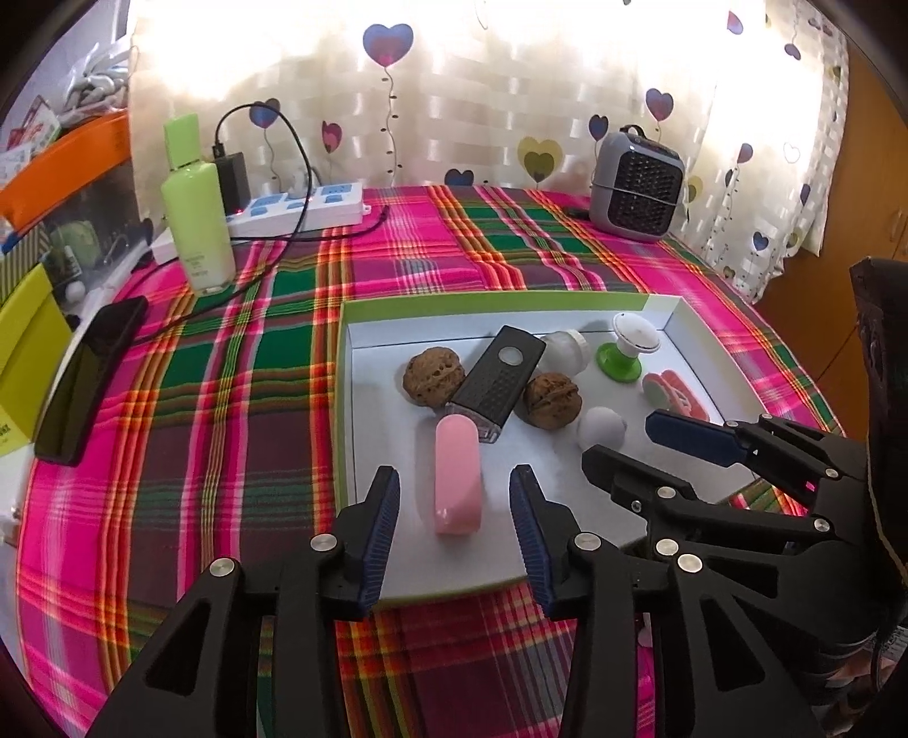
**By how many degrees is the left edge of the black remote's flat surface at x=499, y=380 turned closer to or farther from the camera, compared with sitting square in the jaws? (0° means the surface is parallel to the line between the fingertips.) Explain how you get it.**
Normal (right, down, forward): (0.11, -0.67, -0.73)
Line between the fingertips: (1.00, 0.01, 0.01)
Result: Closer to the camera by 5°.

